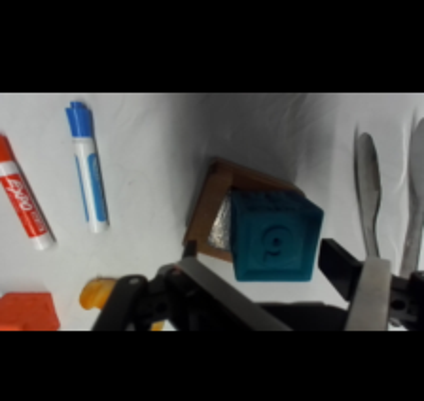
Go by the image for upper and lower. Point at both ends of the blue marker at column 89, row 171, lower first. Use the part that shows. column 99, row 232 and column 77, row 102
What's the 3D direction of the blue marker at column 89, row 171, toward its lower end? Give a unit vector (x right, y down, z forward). (-0.01, 0.96, 0.26)
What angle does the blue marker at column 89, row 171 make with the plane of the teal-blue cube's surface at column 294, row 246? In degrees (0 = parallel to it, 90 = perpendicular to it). 0°
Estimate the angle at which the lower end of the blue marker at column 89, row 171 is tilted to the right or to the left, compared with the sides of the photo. 10° to the right
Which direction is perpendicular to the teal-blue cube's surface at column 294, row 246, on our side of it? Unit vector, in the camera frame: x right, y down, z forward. (0.00, 0.27, -0.96)
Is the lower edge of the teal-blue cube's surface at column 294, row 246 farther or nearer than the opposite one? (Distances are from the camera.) farther
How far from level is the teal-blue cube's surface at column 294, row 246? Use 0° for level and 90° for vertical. 1°
